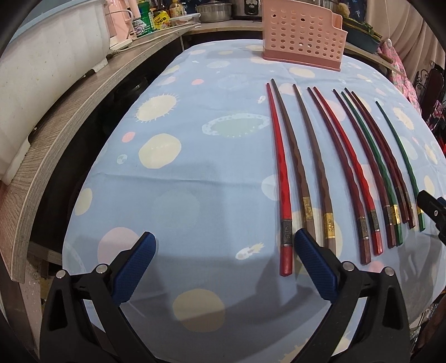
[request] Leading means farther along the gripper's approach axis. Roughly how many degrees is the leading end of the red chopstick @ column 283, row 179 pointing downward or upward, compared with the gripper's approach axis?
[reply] 44° upward
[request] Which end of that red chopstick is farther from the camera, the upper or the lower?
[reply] the upper end
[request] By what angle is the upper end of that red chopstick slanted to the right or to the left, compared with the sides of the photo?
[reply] 6° to the left
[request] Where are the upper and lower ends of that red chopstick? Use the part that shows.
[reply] column 267, row 83 and column 285, row 276
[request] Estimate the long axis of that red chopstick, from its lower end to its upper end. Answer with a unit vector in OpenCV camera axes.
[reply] (0.09, -0.86, 0.50)
